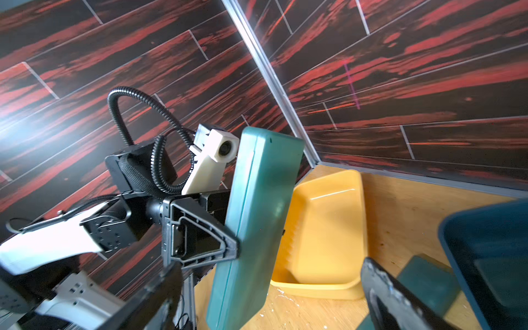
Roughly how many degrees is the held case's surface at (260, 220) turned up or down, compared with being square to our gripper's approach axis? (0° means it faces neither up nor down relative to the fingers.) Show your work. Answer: Normal (right, down, forward): x=0.68, y=0.28, z=-0.68
Fingers: x=0.02, y=-0.45, z=0.89
Result: up by 4 degrees
